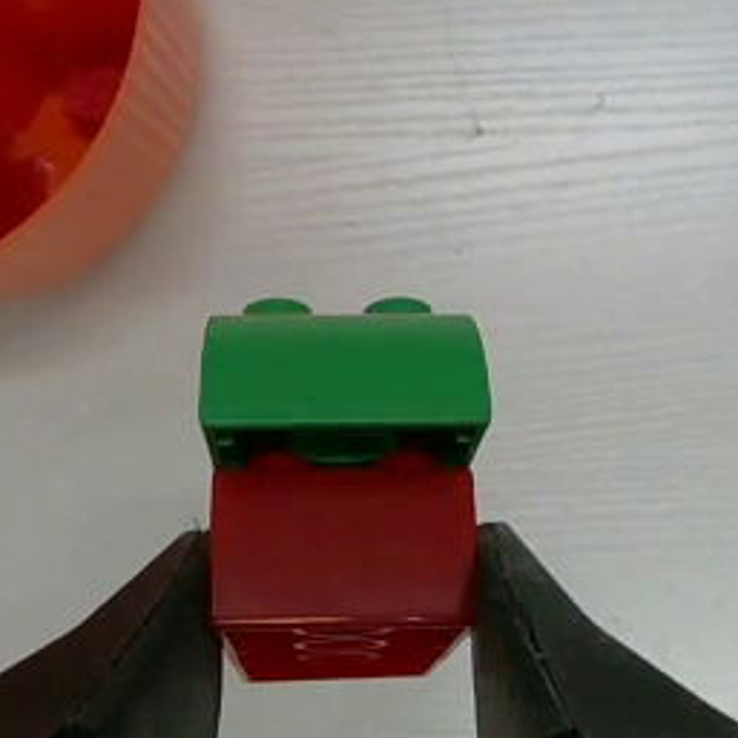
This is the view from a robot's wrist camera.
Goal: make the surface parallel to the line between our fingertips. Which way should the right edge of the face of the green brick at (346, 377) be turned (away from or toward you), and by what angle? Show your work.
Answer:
Normal (right, down, forward): x=0.06, y=-0.51, z=-0.86
Line between the fingertips: x=1.00, y=-0.01, z=-0.03
Result: Turn it 5 deg toward me.
